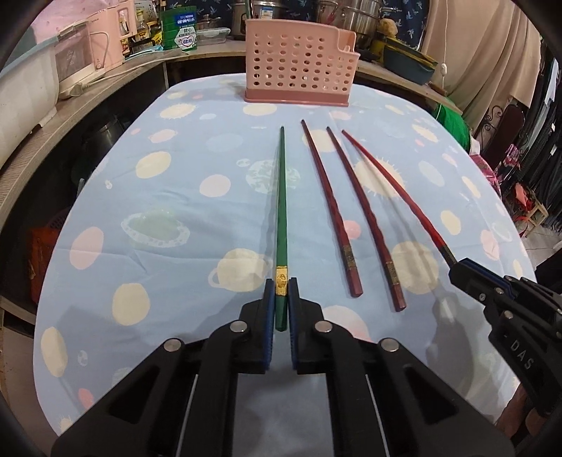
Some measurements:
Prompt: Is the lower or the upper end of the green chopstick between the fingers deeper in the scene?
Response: upper

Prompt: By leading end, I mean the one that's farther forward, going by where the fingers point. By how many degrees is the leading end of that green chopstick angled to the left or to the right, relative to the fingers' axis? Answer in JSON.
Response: {"direction": "right", "degrees": 1}

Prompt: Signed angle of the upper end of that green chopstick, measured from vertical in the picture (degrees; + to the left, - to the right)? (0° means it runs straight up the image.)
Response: 0

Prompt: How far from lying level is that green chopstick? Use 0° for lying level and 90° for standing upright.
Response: 5°

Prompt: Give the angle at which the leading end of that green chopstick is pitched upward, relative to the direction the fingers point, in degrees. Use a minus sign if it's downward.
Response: 35

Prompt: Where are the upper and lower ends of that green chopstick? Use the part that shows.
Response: 282,126 and 281,331

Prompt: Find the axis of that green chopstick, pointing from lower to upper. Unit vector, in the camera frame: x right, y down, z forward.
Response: x=0.01, y=-0.77, z=0.64

